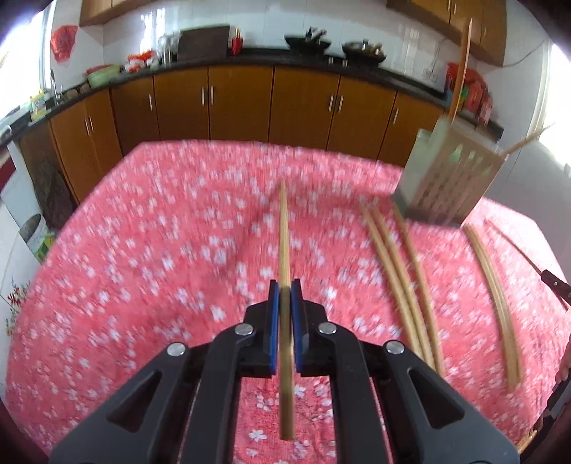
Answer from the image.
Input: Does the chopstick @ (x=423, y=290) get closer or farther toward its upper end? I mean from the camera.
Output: Farther
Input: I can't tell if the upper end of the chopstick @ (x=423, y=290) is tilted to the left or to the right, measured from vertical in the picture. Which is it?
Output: Left
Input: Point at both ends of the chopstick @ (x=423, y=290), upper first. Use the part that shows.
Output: (x=392, y=204) and (x=440, y=377)
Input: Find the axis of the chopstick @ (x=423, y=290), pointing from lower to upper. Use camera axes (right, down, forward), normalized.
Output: x=0.08, y=-0.70, z=0.71
